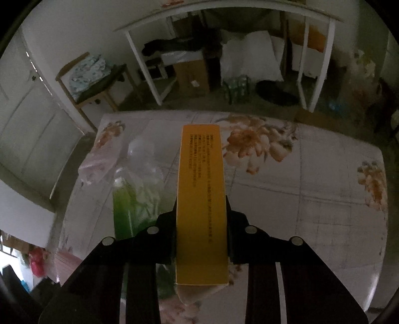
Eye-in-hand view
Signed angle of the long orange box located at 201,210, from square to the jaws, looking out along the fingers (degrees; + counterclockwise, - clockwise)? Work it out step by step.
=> Ends: upper 201,124; lower 203,294
Axis, lower to upper (right, down, forward): [0.00, -0.87, 0.50]
Fingers: [0.03, -0.23, 0.97]
Result: 1
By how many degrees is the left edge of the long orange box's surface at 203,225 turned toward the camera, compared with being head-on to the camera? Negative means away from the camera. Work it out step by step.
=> Normal (right, down, forward): [-0.03, -0.50, -0.87]
Result: -1
